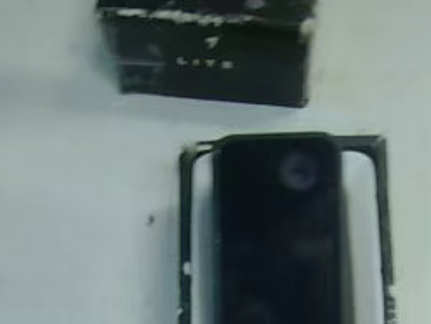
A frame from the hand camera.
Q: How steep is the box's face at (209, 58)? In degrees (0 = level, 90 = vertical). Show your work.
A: Normal (right, down, forward): x=-0.17, y=0.74, z=-0.65
Up: x=-0.08, y=-0.58, z=-0.81
Result: 84°
